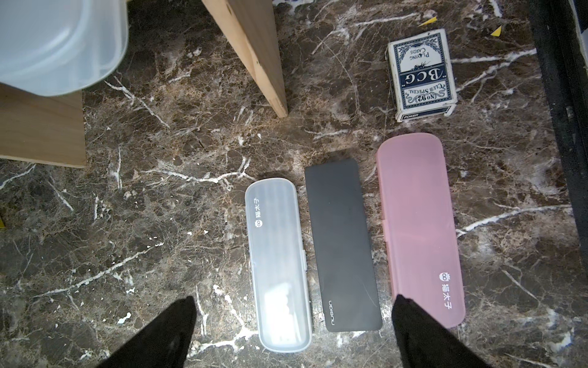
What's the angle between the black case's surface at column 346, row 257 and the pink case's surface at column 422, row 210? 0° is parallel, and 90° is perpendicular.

2 degrees

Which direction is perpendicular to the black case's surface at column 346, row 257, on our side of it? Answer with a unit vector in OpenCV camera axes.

x=-0.19, y=-0.10, z=-0.98

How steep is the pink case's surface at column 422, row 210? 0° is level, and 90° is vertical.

1 degree

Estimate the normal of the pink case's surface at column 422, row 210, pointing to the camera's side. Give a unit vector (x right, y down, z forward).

x=-0.19, y=-0.06, z=-0.98

